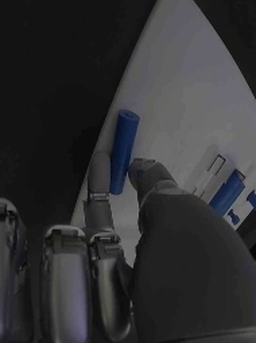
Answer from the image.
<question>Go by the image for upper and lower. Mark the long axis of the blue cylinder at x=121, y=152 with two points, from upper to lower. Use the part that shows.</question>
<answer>x=129, y=110 and x=114, y=194</answer>
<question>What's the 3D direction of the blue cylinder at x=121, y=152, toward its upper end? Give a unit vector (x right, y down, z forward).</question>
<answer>x=0.21, y=-0.88, z=-0.43</answer>
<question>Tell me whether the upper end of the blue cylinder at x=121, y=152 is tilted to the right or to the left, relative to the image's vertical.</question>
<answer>right</answer>
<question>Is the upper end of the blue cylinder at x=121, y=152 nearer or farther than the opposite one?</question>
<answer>nearer</answer>
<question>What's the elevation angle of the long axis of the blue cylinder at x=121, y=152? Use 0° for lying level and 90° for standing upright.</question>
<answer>5 deg</answer>
